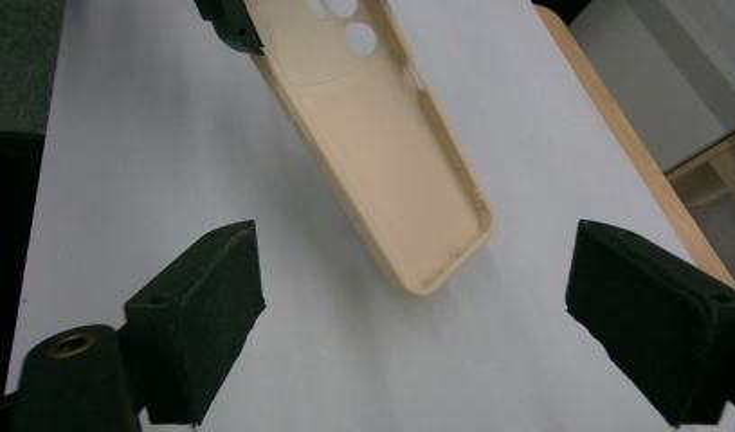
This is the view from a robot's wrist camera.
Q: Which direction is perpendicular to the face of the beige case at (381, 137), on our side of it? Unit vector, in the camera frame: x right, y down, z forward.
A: (0.47, -0.14, -0.87)
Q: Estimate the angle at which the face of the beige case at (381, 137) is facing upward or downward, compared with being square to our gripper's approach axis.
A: 27° up
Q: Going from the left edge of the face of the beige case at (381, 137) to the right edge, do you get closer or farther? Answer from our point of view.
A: farther
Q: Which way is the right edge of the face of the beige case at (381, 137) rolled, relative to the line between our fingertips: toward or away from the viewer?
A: away
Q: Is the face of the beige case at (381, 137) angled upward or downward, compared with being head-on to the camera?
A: up
